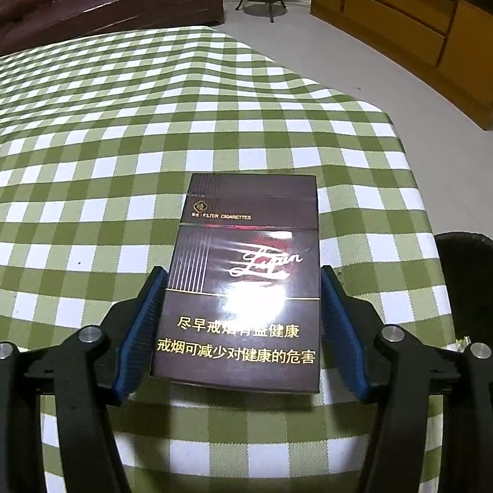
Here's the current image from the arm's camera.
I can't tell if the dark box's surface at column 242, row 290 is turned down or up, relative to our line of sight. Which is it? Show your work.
Normal (right, down, forward): [-0.06, -0.51, -0.86]
Result: Up
